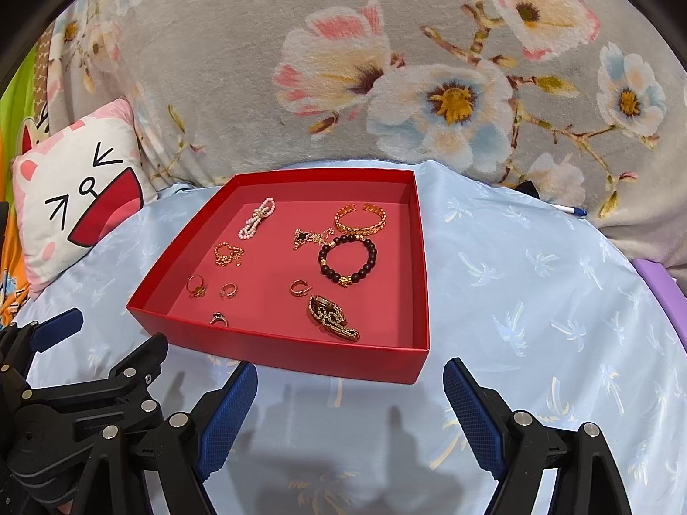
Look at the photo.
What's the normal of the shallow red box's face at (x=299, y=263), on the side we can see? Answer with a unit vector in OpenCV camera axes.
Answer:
[-0.06, -0.74, -0.67]
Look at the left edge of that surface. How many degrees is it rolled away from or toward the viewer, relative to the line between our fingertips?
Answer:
3° away
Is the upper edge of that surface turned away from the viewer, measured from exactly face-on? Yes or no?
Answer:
yes
